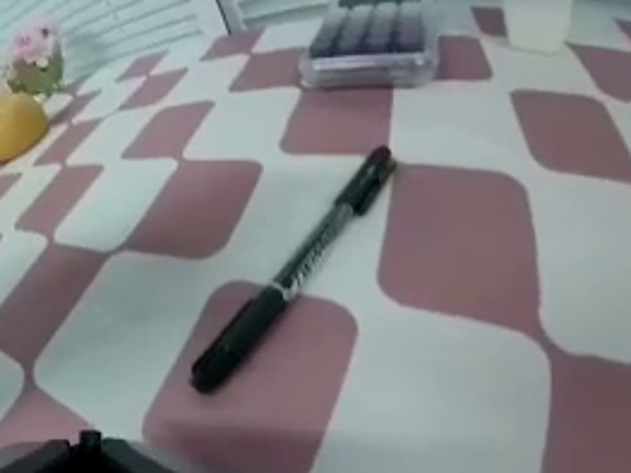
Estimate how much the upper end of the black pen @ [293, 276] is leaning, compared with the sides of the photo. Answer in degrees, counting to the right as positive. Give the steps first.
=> Ends: upper [389, 148]; lower [194, 386]
Result: 39
